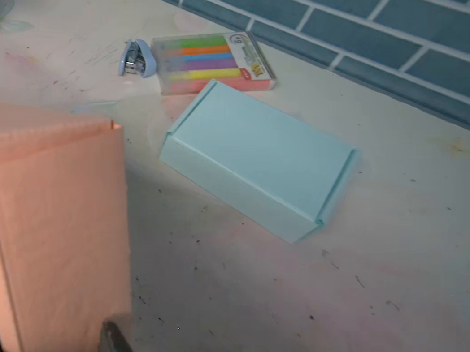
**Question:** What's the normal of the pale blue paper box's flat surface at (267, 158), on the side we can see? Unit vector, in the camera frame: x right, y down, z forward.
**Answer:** (0.37, -0.53, -0.76)

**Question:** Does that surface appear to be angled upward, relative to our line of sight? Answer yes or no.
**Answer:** Yes.

